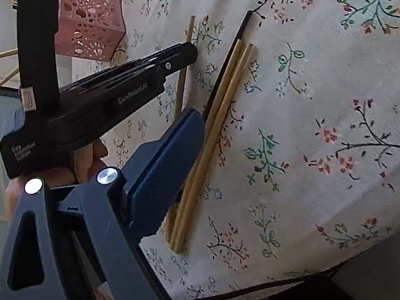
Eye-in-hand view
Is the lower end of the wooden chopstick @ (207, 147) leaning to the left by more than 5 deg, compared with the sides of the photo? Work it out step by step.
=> Ends: lower (175, 251); upper (247, 43)
Result: yes
